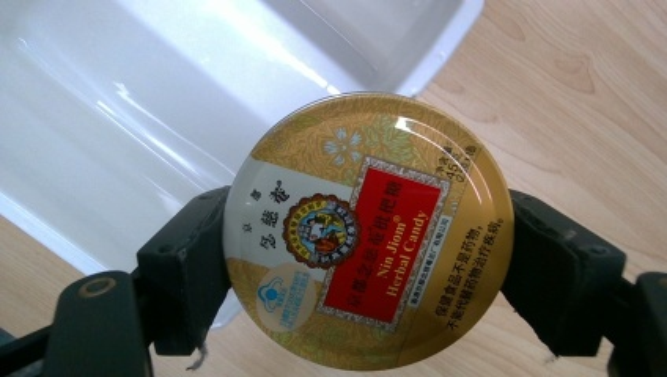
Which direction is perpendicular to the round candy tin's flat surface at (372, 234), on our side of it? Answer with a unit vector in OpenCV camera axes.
x=-0.02, y=0.19, z=-0.98
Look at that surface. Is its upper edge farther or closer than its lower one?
closer
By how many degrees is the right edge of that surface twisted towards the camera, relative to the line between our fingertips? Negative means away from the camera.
2
